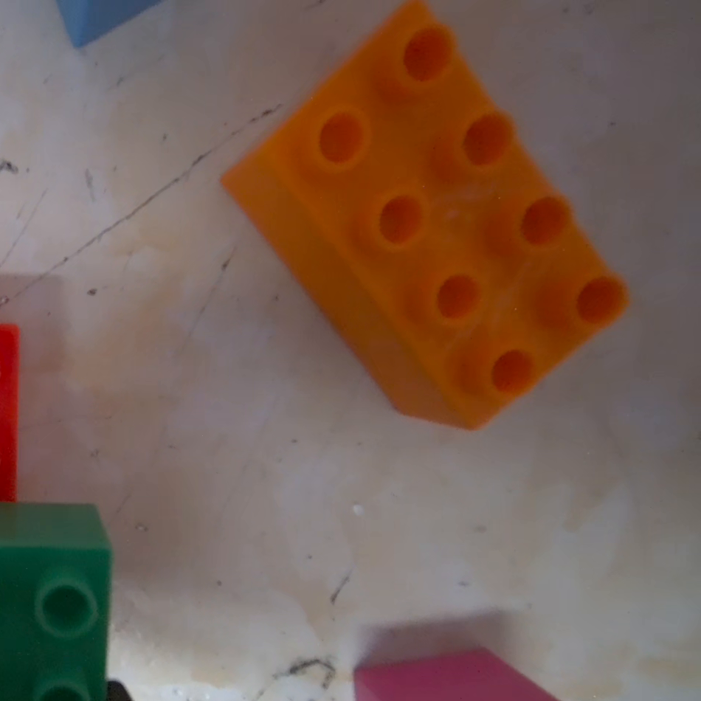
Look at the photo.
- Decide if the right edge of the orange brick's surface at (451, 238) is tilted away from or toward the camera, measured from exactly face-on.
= Away from the camera.
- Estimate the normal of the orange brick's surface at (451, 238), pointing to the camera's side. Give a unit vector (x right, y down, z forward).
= (0.53, 0.04, -0.85)
